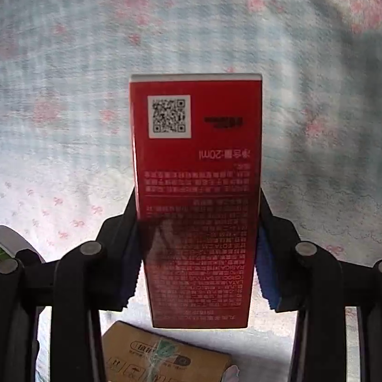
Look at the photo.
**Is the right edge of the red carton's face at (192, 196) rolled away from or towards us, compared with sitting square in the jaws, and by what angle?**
Towards us by 3 deg

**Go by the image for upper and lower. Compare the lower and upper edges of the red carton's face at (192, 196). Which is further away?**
The lower edge

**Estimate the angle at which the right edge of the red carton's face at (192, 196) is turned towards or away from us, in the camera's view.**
Towards us by 3 deg

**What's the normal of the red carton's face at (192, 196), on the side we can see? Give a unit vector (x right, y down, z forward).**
(-0.05, 0.39, -0.92)

